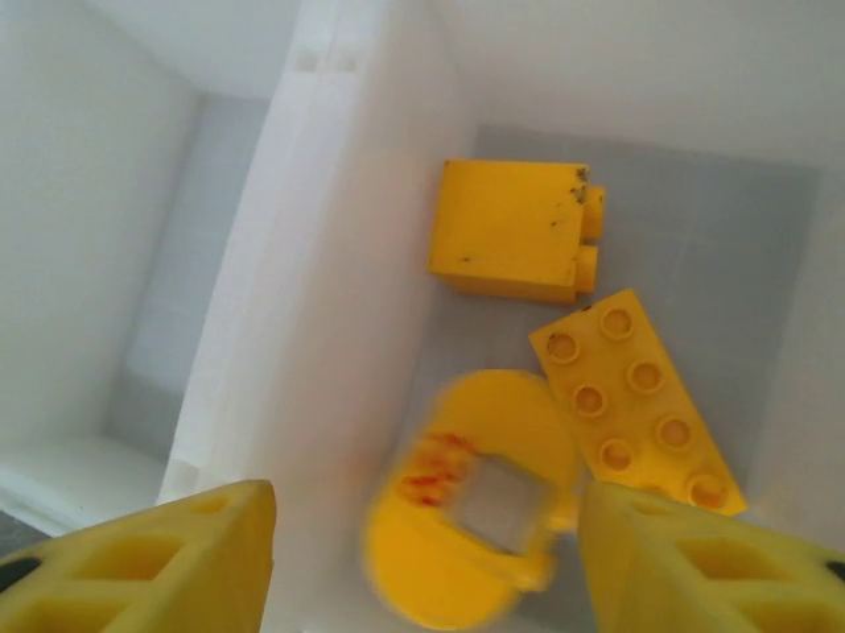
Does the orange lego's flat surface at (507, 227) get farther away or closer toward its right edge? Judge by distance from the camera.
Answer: closer
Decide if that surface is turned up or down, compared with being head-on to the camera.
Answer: up
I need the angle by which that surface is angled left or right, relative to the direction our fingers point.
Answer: left by 21°
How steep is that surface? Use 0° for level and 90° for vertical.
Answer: 1°
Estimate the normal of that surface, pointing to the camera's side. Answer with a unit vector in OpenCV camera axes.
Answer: [-0.32, -0.11, -0.94]
